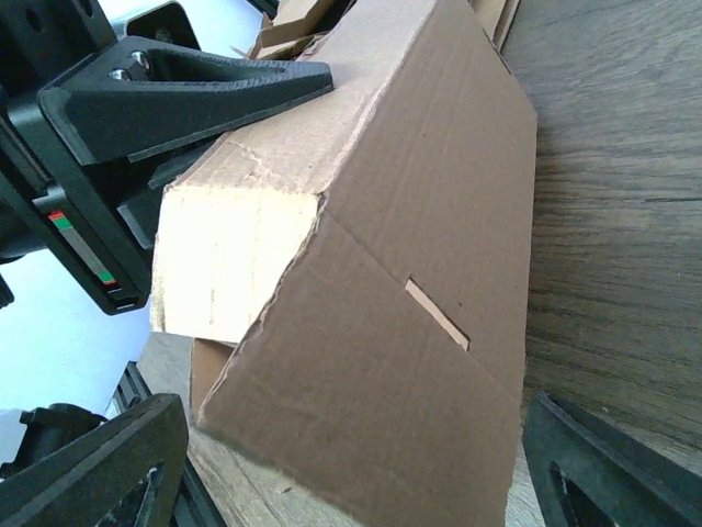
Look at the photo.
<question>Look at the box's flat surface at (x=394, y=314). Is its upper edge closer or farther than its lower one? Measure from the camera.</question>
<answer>Farther.</answer>
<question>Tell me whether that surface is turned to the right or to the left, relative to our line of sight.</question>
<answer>Right.</answer>
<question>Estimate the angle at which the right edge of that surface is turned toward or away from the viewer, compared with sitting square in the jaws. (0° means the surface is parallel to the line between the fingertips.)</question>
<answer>Away by 44 deg.</answer>
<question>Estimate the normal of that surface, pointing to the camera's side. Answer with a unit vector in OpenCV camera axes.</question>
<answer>x=0.68, y=-0.26, z=-0.68</answer>
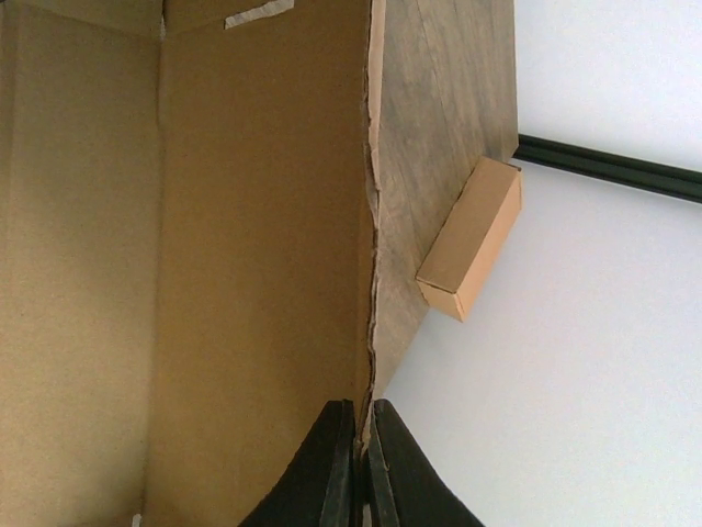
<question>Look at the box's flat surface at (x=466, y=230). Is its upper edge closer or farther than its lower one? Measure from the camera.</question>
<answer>Farther.</answer>
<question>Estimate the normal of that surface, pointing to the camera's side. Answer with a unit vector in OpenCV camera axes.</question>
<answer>x=-0.32, y=-0.40, z=-0.86</answer>
